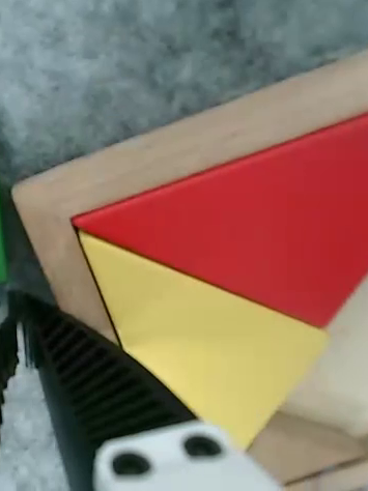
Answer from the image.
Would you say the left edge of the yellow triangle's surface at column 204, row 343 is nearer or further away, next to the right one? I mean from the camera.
nearer

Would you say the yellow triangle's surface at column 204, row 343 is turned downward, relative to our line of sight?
yes

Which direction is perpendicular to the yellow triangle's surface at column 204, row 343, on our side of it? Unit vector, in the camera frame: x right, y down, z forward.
x=0.27, y=0.37, z=-0.89

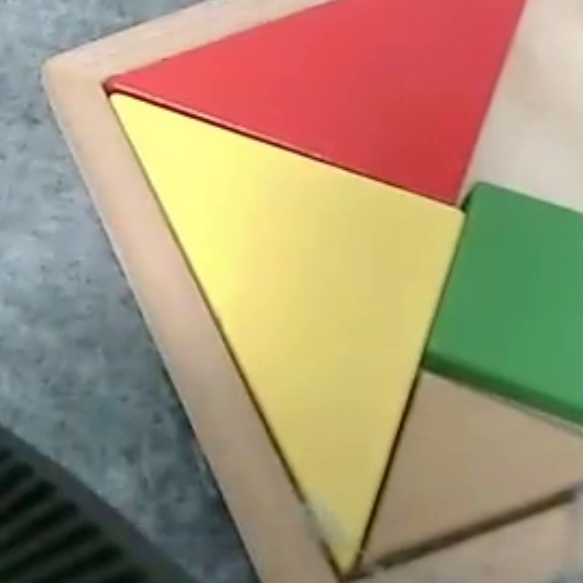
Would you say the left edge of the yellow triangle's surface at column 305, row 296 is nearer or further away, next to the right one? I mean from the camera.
nearer

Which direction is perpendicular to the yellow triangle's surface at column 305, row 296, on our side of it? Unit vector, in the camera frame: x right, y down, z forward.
x=0.17, y=-0.33, z=-0.93

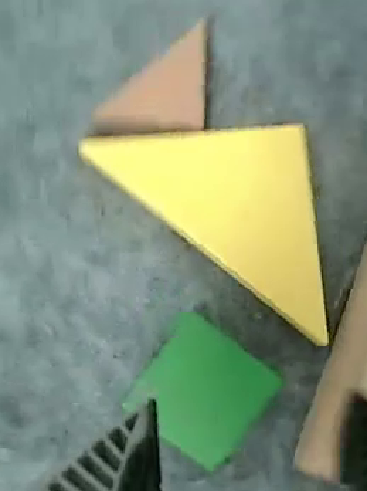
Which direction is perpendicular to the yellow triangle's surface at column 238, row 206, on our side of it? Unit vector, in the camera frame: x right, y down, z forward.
x=-0.01, y=-0.16, z=-0.99

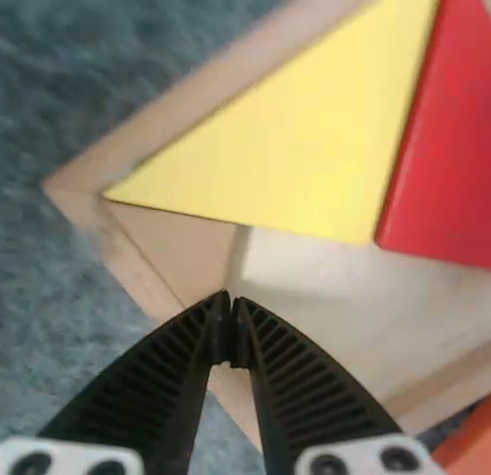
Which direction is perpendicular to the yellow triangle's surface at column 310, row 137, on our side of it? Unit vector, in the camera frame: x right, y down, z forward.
x=0.05, y=0.26, z=-0.97

